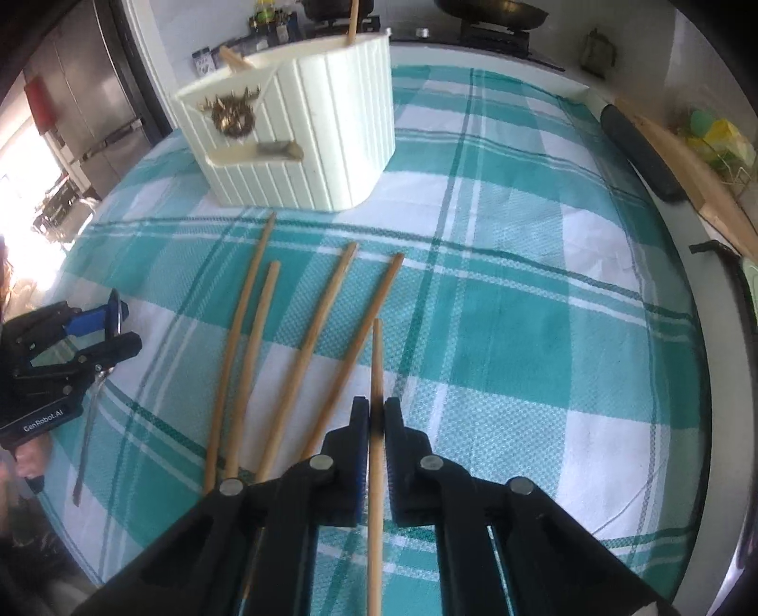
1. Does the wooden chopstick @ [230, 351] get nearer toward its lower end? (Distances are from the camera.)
yes
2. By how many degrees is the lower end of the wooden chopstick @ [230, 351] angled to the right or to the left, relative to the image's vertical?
left by 13 deg
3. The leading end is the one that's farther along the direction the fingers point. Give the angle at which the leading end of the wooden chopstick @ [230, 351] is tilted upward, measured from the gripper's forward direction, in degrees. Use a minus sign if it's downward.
49
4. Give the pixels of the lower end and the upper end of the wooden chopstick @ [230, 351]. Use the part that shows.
[209, 495] and [274, 212]
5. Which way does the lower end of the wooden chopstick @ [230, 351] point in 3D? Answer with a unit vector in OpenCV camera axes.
[-0.04, 0.87, -0.50]
